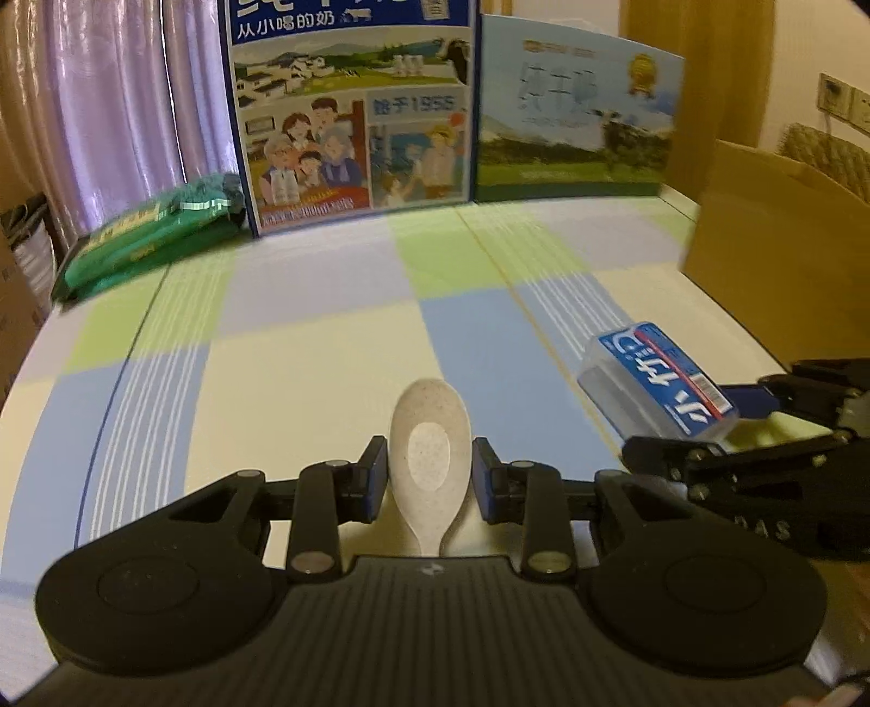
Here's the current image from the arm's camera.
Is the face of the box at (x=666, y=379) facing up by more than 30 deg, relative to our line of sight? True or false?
True.
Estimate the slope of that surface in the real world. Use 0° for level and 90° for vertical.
3 deg.
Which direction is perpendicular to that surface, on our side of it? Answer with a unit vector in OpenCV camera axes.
(-0.04, -0.72, -0.69)
